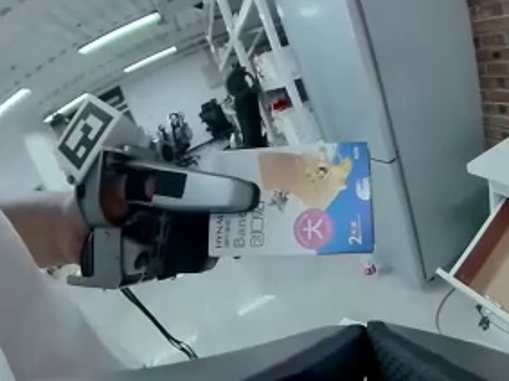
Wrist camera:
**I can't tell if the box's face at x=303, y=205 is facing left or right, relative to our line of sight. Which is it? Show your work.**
Normal (right, down, forward): [-0.36, -0.18, -0.92]
Result: left

